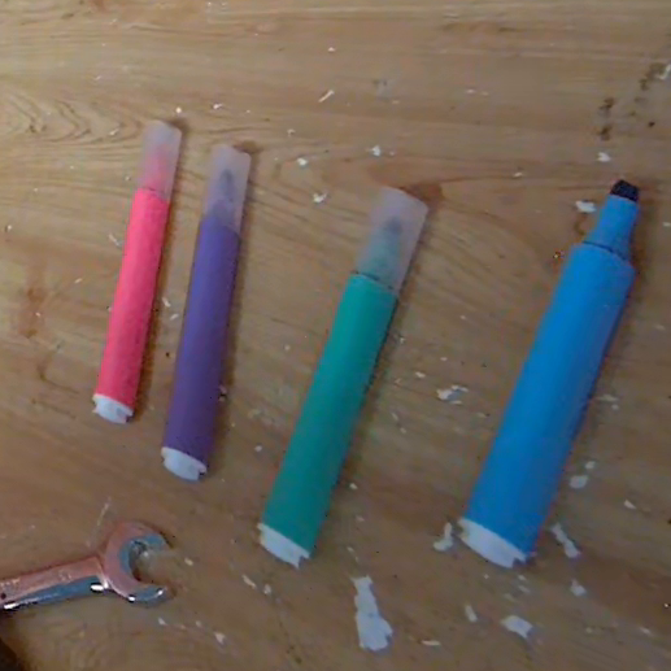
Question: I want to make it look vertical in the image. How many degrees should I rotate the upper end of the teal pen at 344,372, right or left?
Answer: Turn it left by 19 degrees.

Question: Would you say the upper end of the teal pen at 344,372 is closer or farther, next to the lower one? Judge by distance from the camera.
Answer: Farther.

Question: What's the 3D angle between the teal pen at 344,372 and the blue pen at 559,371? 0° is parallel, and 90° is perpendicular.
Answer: 4 degrees.

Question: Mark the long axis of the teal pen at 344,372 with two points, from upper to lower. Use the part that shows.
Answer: 407,192 and 279,558

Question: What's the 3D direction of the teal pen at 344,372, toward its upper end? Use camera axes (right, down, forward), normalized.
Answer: x=0.37, y=-0.90, z=0.24

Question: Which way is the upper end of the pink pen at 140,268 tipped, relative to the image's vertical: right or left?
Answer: Right.

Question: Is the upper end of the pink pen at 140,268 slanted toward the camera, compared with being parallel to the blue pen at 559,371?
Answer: No.

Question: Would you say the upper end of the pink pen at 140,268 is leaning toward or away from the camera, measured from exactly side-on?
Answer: Away.

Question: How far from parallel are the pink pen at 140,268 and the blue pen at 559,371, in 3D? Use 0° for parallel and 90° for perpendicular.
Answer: 17 degrees.

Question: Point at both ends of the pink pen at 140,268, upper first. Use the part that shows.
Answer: 167,122 and 111,421

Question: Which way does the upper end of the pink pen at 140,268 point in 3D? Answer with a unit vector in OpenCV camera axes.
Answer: x=0.17, y=-0.92, z=0.35

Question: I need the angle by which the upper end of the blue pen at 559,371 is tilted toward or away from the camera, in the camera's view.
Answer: Away by 16 degrees.

